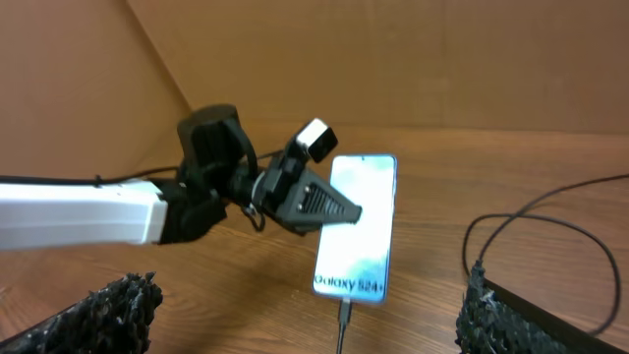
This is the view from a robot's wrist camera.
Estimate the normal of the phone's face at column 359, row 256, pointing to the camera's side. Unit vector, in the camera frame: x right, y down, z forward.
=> (-0.39, -0.40, -0.83)
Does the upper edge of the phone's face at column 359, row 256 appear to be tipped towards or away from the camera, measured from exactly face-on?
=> Away
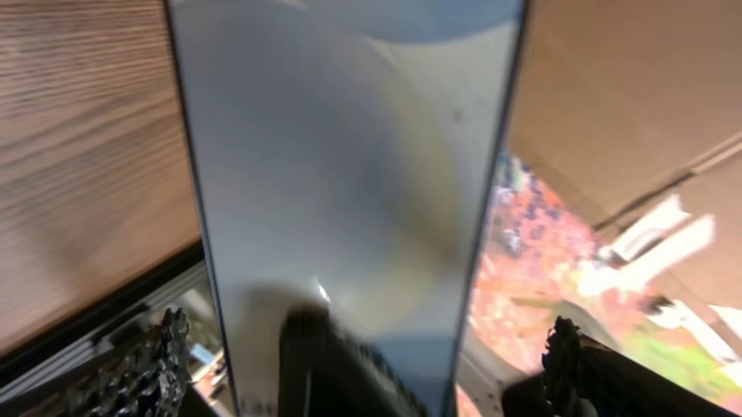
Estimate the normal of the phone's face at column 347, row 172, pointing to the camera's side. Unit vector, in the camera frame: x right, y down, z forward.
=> (-0.05, 0.43, -0.90)
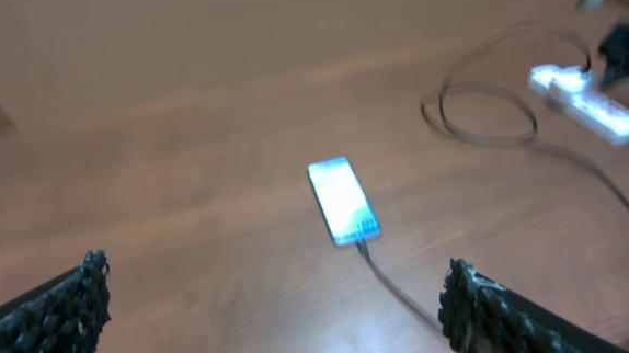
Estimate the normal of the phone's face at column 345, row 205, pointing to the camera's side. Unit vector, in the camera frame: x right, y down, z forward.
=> (-0.05, -0.66, -0.75)
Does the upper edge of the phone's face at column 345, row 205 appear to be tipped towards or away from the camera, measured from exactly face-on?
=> Away
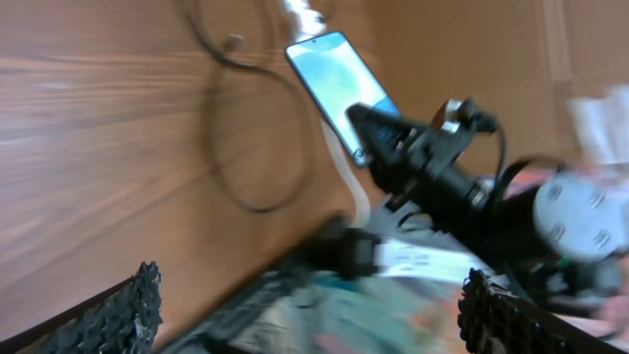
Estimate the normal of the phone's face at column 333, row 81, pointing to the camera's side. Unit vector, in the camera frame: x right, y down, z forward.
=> (0.15, -0.36, -0.92)
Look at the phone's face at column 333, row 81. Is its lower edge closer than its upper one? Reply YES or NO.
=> YES
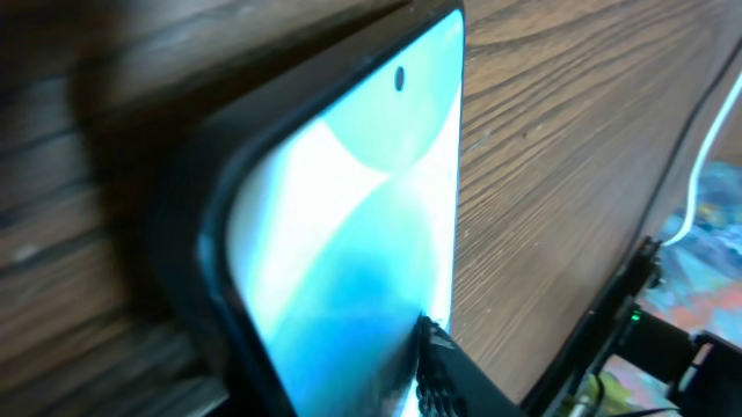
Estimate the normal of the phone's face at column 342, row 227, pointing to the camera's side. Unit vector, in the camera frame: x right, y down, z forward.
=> (0.80, 0.22, -0.55)
